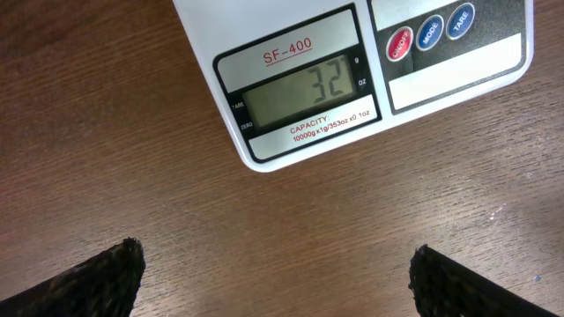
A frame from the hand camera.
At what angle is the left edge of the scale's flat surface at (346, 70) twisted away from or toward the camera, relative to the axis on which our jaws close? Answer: 4° toward the camera.
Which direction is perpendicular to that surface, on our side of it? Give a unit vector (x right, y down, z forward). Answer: (0.06, 0.34, -0.94)
